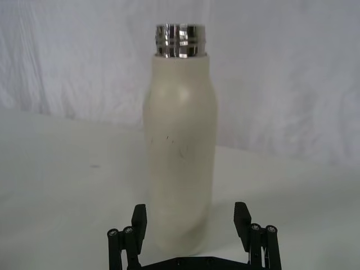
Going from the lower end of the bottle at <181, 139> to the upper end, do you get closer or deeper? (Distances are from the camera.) Closer
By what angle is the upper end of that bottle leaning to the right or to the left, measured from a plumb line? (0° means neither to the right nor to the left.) 2° right
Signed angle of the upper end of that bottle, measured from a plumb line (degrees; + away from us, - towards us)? 6
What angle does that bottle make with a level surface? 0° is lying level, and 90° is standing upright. 84°
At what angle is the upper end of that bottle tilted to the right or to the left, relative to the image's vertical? 1° right
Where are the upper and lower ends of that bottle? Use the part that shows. <184, 24> and <178, 255>
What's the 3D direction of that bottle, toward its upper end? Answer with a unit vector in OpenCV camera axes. [0.02, -0.95, -0.33]
